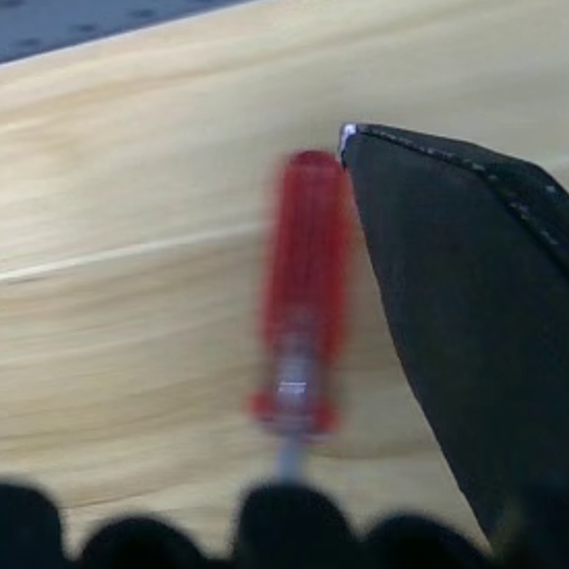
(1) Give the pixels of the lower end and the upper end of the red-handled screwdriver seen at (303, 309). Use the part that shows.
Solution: (292, 480) and (313, 151)
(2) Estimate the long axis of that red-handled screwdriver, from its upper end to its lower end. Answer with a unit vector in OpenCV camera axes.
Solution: [-0.10, 0.94, -0.34]
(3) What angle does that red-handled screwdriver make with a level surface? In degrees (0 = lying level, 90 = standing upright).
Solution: 4°
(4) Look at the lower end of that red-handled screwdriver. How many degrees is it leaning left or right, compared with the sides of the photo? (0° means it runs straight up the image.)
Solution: 4° left
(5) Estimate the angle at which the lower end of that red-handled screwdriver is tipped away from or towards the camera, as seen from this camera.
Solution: 19° towards
